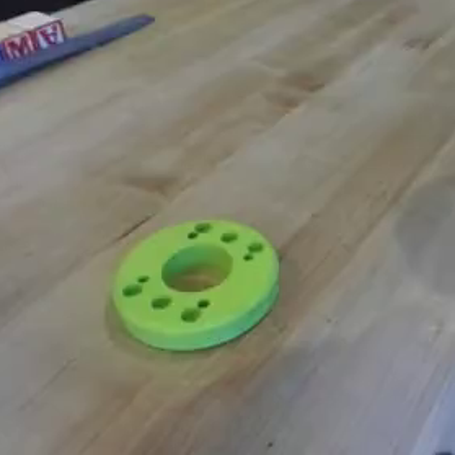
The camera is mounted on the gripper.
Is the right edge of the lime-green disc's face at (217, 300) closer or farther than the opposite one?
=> Closer
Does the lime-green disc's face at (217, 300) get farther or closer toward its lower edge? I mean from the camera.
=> Closer
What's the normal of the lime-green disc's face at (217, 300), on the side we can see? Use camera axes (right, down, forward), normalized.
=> x=-0.11, y=-0.73, z=-0.68
